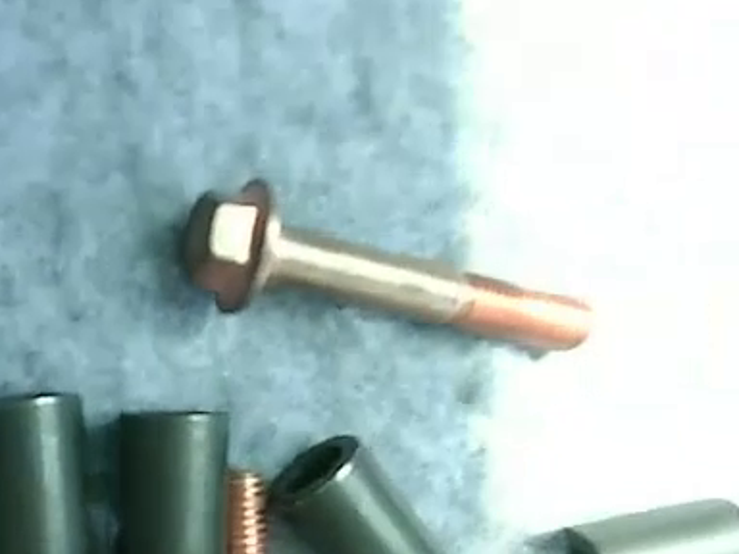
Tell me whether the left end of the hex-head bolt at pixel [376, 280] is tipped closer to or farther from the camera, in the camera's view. Closer to the camera
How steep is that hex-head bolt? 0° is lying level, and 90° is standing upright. 7°
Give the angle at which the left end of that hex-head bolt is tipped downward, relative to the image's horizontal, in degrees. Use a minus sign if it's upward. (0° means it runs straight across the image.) -14
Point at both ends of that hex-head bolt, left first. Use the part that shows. [182, 230] and [589, 334]
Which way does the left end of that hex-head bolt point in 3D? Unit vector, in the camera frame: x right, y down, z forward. x=-0.81, y=-0.23, z=-0.54
